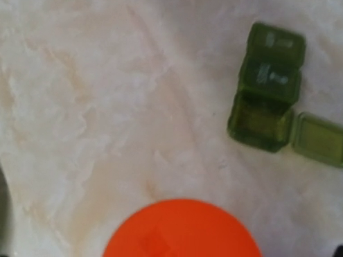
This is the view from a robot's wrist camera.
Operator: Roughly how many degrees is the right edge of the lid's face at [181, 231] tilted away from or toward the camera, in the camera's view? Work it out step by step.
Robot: Normal (right, down, forward): (0.01, -0.48, -0.88)
Result: 2 degrees away from the camera
